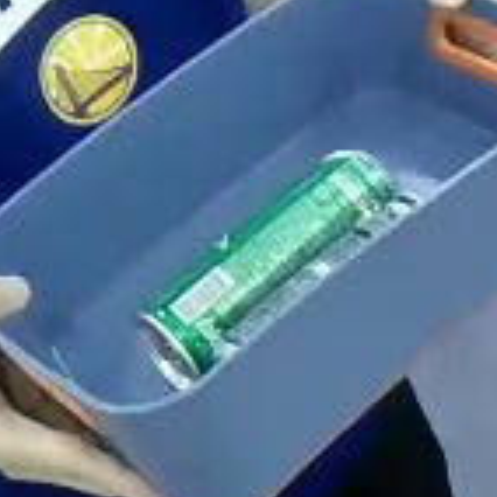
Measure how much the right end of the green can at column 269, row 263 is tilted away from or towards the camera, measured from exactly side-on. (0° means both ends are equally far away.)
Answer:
away from the camera by 14°
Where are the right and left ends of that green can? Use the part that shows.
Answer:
column 385, row 168 and column 157, row 363
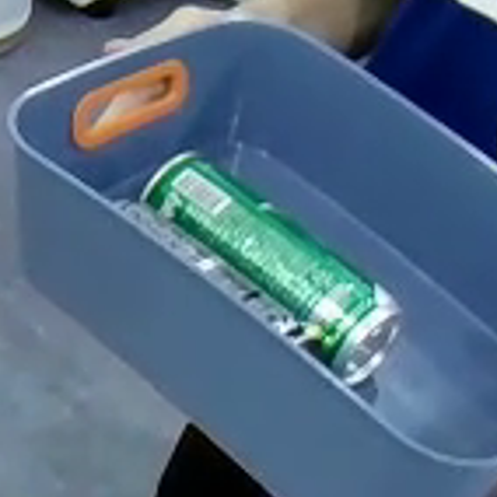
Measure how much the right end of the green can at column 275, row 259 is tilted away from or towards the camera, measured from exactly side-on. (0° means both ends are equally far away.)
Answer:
towards the camera by 21°
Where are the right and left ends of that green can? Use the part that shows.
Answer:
column 389, row 354 and column 158, row 169
